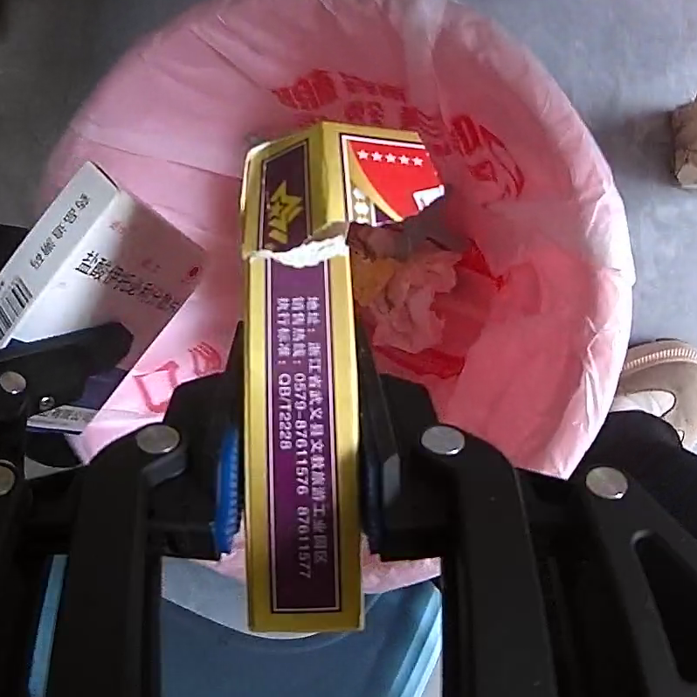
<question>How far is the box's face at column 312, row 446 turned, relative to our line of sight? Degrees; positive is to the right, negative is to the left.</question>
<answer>1</answer>
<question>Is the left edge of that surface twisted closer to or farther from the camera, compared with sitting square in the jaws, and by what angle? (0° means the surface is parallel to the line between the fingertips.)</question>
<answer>0°</answer>
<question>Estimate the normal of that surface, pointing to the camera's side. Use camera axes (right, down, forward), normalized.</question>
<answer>(0.09, -0.17, -0.98)</answer>
